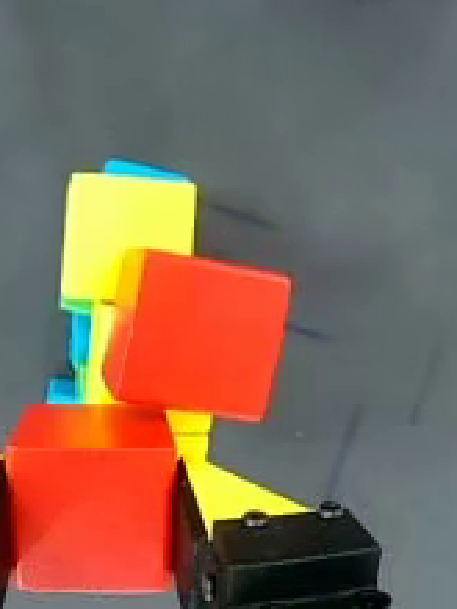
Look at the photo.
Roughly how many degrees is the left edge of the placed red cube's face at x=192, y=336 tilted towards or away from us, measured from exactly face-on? towards us by 11 degrees
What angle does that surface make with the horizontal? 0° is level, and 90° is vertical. 6 degrees
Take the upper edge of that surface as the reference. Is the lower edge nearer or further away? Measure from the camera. further away
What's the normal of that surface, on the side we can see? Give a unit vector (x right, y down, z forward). (0.25, 0.16, -0.95)
